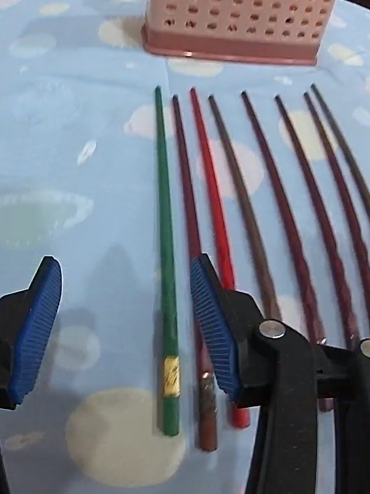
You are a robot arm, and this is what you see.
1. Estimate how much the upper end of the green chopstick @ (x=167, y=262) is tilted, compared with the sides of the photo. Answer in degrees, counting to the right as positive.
-2
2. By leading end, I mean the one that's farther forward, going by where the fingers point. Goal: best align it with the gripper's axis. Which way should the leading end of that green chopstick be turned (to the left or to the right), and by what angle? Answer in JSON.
{"turn": "left", "degrees": 2}
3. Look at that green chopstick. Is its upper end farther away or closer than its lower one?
farther away
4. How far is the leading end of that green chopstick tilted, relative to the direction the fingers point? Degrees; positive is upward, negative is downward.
35
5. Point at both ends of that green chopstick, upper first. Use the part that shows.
(x=157, y=86) and (x=170, y=436)
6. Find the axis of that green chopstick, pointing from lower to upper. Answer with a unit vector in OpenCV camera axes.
(-0.07, -0.89, 0.45)
